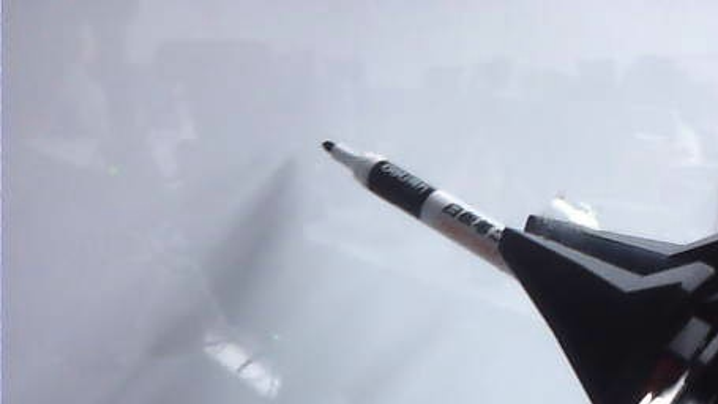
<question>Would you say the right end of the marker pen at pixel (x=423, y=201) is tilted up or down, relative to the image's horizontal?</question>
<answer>Down</answer>
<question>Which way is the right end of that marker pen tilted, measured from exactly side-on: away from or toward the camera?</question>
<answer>Toward</answer>
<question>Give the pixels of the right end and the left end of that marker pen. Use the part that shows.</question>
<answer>(x=515, y=256) and (x=323, y=142)</answer>
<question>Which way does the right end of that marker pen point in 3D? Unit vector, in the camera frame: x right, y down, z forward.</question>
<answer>[0.69, 0.41, -0.60]</answer>
